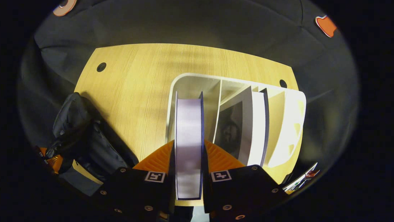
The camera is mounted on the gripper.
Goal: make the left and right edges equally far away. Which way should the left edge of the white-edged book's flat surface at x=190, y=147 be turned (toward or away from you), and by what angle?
turn it 5 deg away from me

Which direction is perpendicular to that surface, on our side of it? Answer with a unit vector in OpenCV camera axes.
[0.13, -0.28, -0.95]

